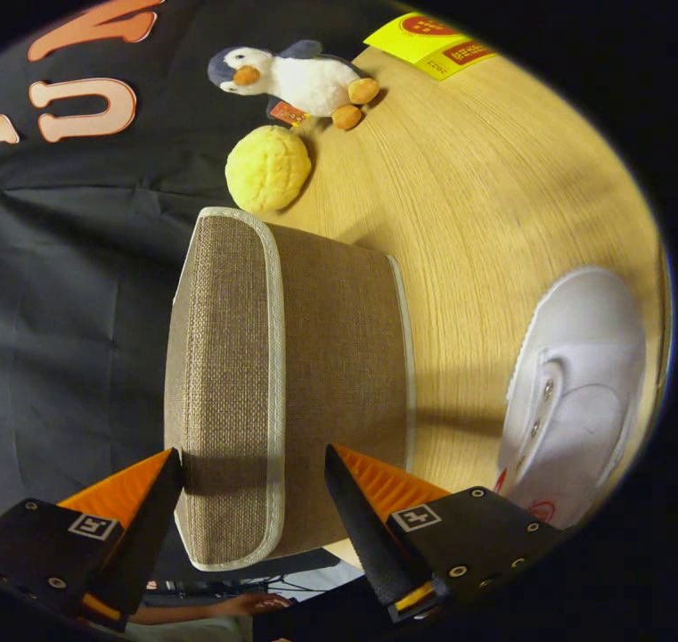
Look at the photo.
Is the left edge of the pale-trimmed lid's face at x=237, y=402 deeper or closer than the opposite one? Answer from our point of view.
Closer.

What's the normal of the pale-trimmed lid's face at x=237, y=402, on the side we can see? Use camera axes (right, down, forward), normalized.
(0.51, -0.26, -0.82)

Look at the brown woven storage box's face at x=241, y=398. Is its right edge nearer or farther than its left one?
Farther.

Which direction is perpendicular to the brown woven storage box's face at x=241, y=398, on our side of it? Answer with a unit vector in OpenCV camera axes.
(0.52, -0.26, -0.82)

